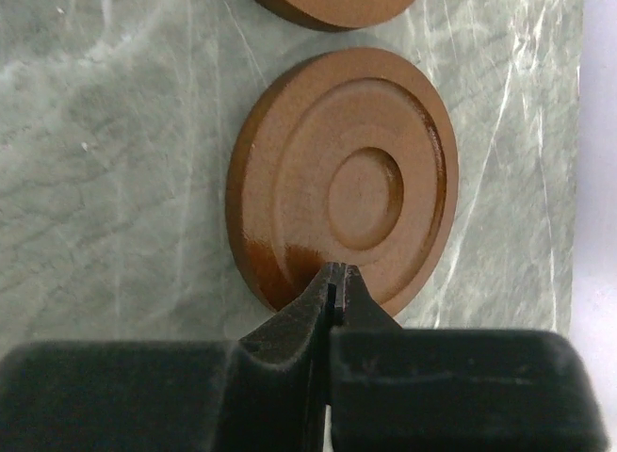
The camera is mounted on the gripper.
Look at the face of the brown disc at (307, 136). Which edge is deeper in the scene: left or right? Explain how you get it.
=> Normal (right, down, forward): [0.56, 0.21, -0.80]
Result: Right.
